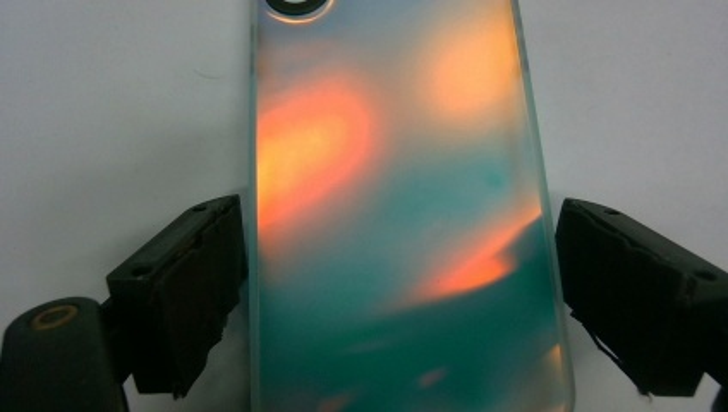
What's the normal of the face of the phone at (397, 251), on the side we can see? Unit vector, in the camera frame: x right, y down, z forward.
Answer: [0.02, -0.13, -0.99]
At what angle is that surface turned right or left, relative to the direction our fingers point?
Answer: right by 1 degree
